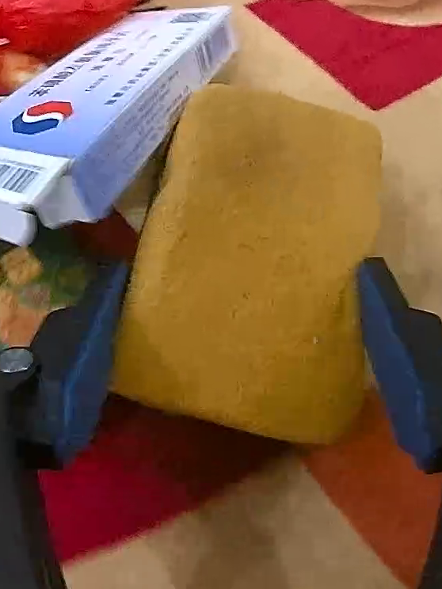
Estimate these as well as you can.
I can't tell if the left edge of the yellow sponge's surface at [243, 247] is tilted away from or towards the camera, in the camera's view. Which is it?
towards the camera
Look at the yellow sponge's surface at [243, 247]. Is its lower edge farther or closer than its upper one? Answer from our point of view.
closer
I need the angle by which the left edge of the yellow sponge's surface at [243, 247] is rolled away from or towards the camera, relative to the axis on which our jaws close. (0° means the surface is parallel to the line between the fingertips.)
9 degrees towards the camera
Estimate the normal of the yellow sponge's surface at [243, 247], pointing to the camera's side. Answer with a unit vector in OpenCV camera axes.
[0.13, -0.31, -0.94]
